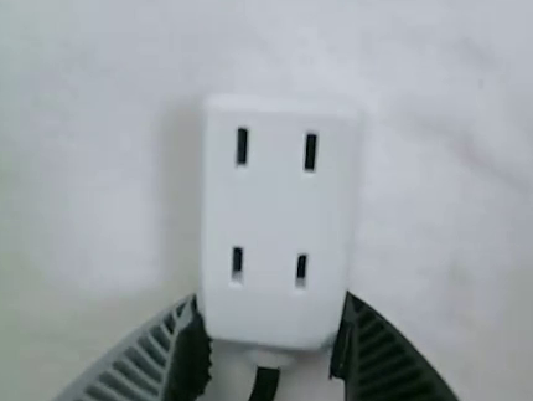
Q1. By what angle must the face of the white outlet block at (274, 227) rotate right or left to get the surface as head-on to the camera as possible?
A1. turn it 1° right

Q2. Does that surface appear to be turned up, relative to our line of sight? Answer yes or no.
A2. no

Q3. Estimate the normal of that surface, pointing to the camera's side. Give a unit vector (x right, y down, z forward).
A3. x=-0.03, y=0.33, z=-0.94

